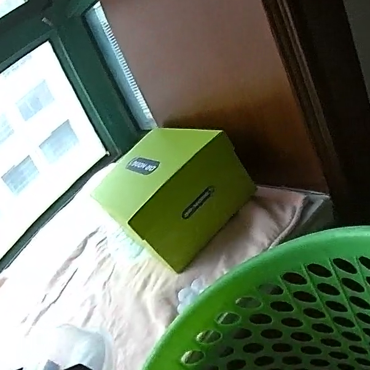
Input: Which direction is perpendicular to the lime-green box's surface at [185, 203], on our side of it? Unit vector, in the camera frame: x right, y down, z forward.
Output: x=0.43, y=0.14, z=-0.89
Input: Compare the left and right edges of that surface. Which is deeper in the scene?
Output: right
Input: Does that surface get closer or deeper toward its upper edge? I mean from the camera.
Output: closer
